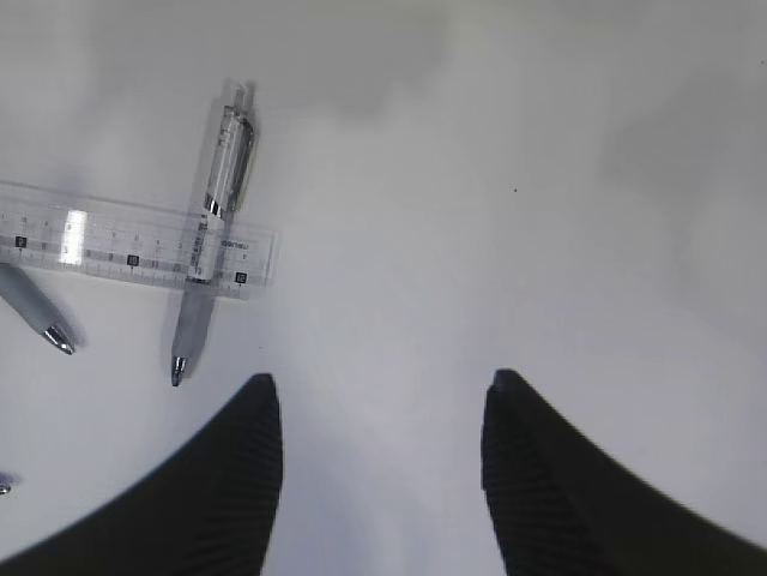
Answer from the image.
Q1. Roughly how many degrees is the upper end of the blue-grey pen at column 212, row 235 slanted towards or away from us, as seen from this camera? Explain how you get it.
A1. Ends: upper column 246, row 86; lower column 176, row 386
Axis, lower to upper (right, down, forward): [0.25, -0.96, -0.13]
Result: 7° towards us.

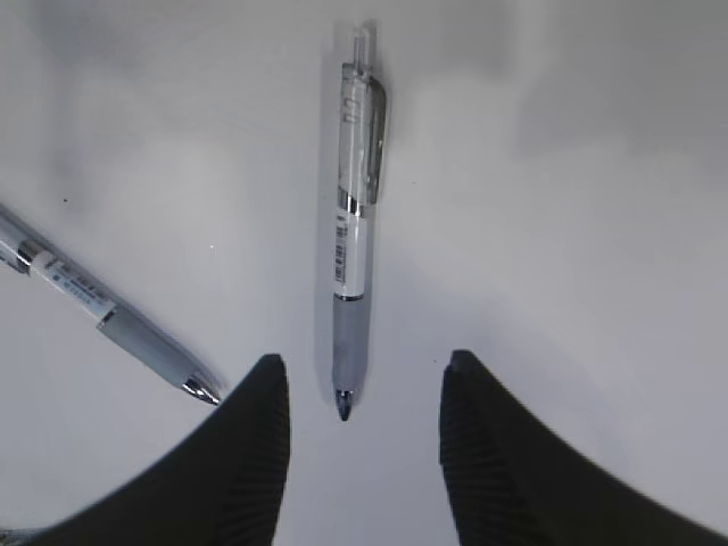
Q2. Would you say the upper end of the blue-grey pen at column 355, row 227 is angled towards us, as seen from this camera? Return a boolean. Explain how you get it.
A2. Ends: upper column 364, row 26; lower column 346, row 420
Axis, lower to upper (right, down, forward): [0.05, -0.95, -0.32]
Result: True

